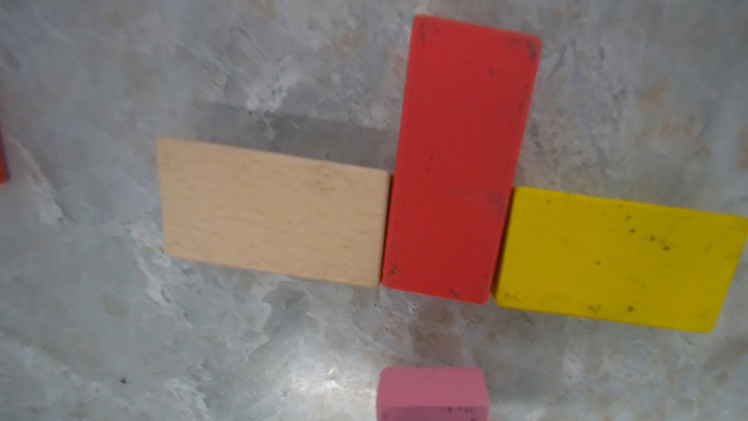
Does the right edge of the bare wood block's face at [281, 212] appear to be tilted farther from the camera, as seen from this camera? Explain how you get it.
Normal (right, down, forward): [-0.19, 0.07, -0.98]
Result: No
